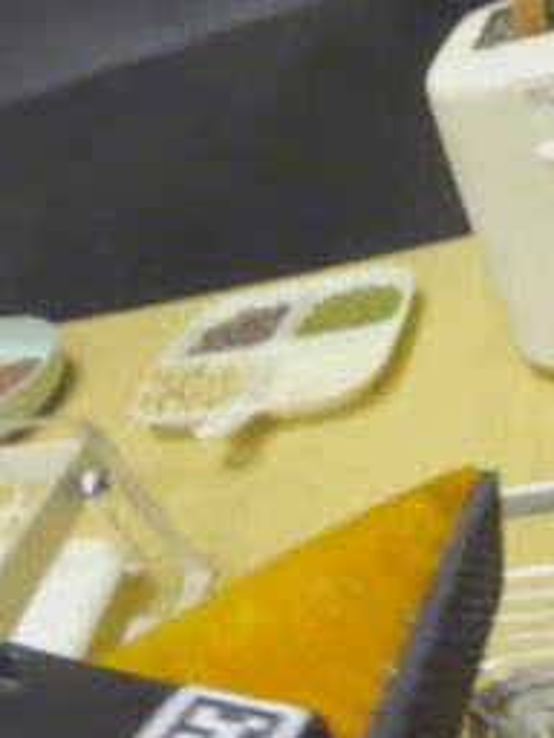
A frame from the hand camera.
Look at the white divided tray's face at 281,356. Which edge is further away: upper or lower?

upper

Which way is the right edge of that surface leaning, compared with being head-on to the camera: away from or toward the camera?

toward

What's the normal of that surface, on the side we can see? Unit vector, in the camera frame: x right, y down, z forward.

(-0.38, -0.82, -0.43)

